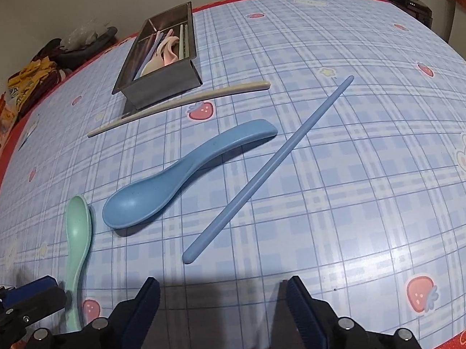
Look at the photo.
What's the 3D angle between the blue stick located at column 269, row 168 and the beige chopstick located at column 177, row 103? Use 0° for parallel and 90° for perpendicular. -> 48°
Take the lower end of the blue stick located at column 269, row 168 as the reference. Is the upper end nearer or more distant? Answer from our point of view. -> More distant
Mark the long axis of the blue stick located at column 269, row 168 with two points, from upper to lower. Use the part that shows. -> column 352, row 75 and column 183, row 262
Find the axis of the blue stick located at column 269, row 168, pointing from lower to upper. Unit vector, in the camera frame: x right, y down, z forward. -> (0.66, -0.71, 0.23)
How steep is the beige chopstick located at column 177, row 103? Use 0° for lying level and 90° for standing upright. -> 1°
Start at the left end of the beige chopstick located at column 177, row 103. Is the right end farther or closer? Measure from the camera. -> Closer
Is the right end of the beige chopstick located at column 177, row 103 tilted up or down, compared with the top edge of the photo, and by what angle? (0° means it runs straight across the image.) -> 16° up
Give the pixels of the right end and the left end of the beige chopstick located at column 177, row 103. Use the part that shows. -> column 270, row 84 and column 87, row 136
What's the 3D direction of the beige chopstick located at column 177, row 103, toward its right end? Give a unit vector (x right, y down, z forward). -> (0.97, -0.11, -0.22)
